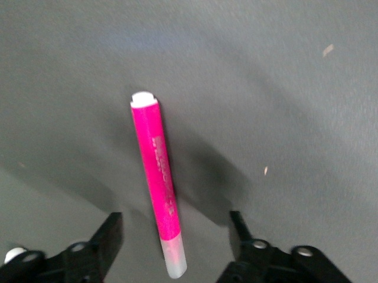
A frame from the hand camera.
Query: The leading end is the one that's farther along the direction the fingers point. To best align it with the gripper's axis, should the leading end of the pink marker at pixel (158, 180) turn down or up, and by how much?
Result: Turn it up by 75 deg.
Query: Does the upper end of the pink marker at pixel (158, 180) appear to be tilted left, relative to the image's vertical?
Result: Yes.
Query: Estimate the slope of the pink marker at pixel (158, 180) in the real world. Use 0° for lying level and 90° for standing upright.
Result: 1 deg.
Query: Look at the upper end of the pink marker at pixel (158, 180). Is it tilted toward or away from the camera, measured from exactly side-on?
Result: Toward the camera.
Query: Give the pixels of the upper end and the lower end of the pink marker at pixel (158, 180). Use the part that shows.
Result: (140, 92) and (179, 277)
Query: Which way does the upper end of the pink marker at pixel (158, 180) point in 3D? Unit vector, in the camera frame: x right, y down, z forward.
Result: [-0.14, -0.93, -0.33]
